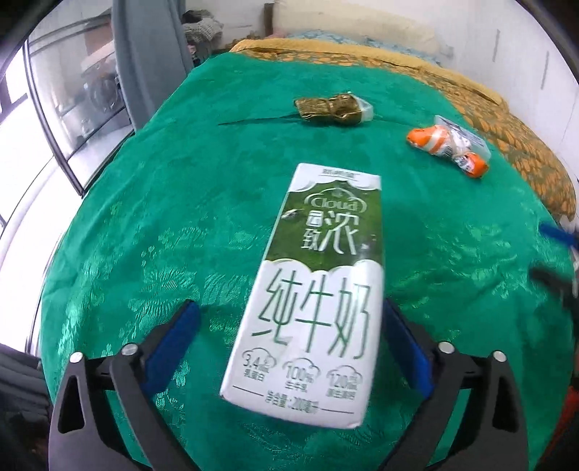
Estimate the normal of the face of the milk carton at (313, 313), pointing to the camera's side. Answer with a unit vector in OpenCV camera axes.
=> (-0.06, -0.56, -0.82)
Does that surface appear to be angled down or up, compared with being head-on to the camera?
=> up
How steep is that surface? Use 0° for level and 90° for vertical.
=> 4 degrees
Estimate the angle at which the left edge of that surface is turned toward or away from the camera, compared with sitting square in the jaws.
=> 5 degrees away
